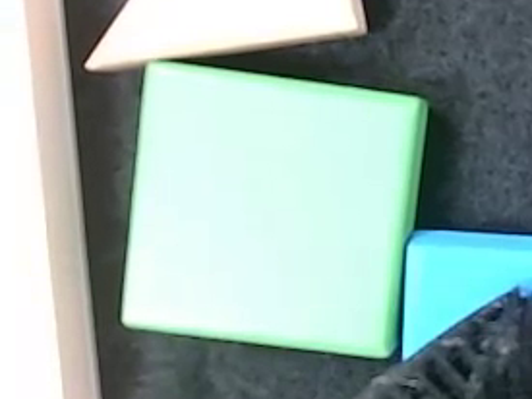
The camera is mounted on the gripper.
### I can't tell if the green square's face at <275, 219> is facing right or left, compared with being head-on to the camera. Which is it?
left

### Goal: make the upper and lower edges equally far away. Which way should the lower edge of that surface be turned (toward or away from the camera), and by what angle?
turn it toward the camera by 6°

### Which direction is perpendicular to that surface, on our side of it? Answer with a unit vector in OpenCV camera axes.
[-0.34, 0.07, -0.94]

